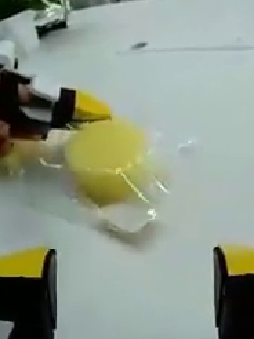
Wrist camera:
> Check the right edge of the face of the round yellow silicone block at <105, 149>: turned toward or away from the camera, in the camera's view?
toward
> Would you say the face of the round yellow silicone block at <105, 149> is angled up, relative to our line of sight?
yes
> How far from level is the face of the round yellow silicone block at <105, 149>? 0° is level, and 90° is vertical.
6 deg
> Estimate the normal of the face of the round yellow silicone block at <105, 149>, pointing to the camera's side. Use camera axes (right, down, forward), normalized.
(-0.27, -0.64, -0.72)
